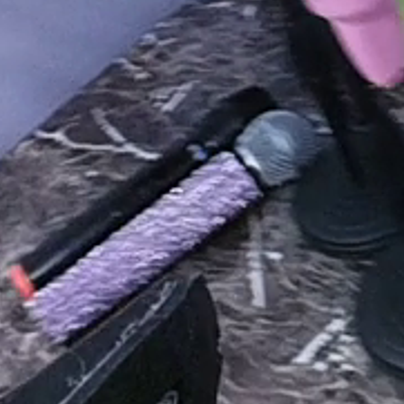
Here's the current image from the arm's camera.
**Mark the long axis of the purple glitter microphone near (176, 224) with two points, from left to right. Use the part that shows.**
(41, 327) and (310, 122)

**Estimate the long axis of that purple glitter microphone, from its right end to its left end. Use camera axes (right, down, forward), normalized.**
[-0.79, 0.61, -0.04]

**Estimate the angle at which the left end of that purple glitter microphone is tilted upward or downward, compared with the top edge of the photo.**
37 deg down

